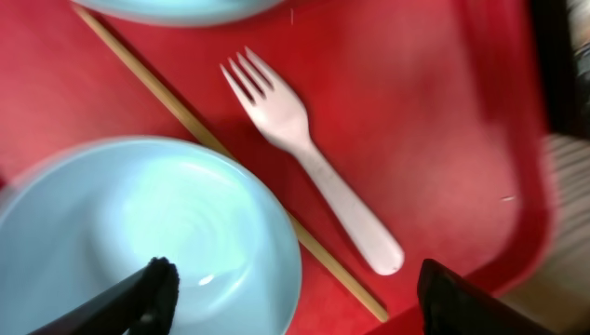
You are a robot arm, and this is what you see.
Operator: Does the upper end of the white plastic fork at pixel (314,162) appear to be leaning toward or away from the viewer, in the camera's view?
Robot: toward
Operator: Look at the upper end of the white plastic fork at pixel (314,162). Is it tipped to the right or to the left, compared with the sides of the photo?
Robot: left
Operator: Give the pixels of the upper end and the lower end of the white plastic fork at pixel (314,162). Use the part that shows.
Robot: (233,55) and (395,271)
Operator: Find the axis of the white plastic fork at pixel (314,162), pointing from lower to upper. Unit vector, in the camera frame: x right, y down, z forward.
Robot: [-0.59, -0.76, -0.29]
